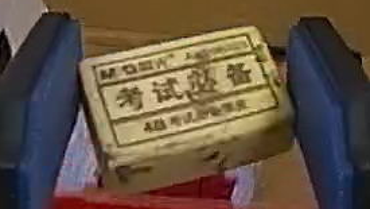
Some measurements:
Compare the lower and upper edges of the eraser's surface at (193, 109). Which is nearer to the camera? Lower.
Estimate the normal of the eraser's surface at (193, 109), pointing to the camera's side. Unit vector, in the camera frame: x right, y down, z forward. [-0.03, -0.45, -0.89]
